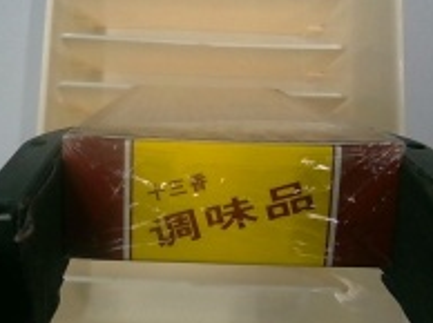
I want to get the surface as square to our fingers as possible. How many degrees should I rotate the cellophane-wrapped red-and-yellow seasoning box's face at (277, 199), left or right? Turn it left by 1°
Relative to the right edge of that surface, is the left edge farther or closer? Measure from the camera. Closer
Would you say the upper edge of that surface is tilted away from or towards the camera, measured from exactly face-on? Towards the camera
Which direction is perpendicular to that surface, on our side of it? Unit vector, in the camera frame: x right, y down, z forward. (0.11, 0.23, -0.97)
